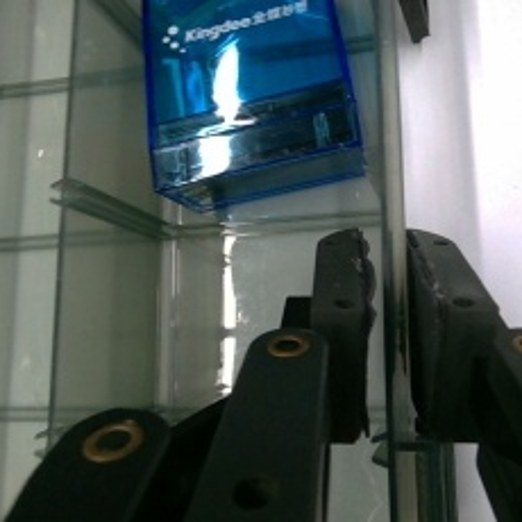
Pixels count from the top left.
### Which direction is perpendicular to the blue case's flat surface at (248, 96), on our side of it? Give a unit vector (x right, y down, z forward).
x=-0.33, y=-0.12, z=-0.94

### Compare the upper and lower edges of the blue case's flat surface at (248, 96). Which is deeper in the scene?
the upper edge

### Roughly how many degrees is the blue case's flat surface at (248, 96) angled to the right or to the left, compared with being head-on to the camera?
22 deg to the left

